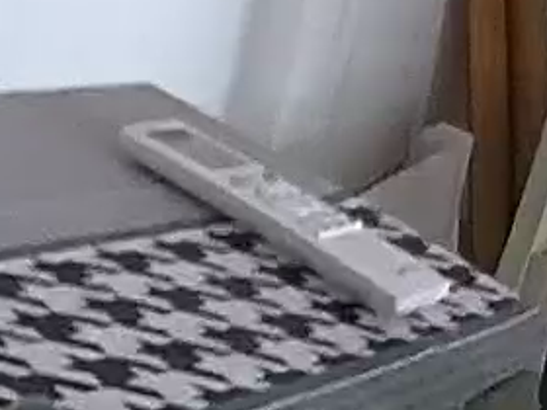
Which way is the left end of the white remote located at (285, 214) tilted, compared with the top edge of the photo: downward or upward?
up
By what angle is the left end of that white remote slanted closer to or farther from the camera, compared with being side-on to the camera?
33 degrees farther
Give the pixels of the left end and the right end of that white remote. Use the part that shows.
(126, 119) and (439, 314)
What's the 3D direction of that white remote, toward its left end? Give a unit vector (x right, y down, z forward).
[-0.72, -0.42, 0.55]
